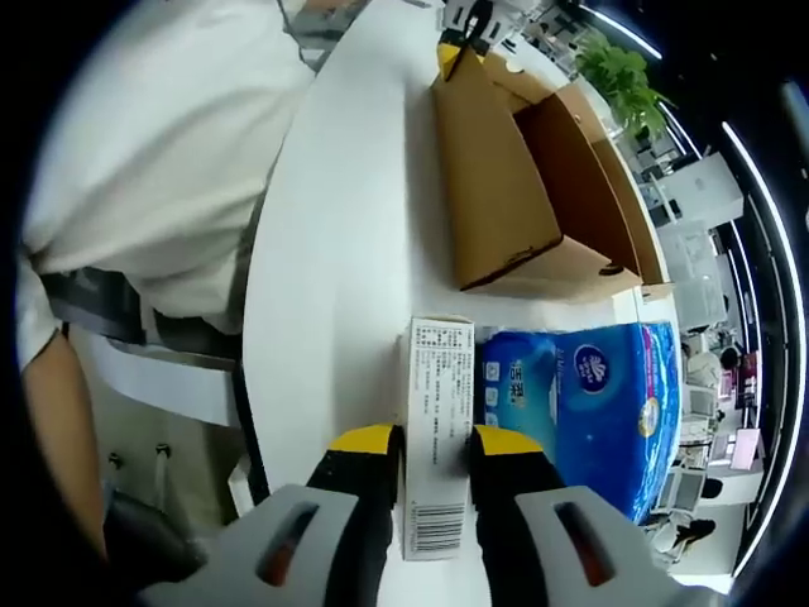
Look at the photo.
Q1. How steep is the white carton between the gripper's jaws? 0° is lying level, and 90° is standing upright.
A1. 1 degree.

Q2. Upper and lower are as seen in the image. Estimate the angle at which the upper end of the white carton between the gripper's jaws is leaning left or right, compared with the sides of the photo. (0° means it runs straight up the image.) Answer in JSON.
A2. {"direction": "right", "degrees": 2}

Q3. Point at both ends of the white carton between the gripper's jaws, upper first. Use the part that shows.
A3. (442, 318) and (432, 561)

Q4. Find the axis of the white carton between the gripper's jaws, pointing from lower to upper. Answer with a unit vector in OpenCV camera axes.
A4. (0.06, -0.95, 0.29)

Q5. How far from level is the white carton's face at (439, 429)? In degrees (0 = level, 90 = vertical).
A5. 14 degrees.

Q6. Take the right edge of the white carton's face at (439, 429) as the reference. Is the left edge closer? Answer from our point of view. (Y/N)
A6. Y

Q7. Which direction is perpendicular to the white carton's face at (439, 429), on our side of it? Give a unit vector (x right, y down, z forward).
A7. (0.15, -0.28, -0.95)

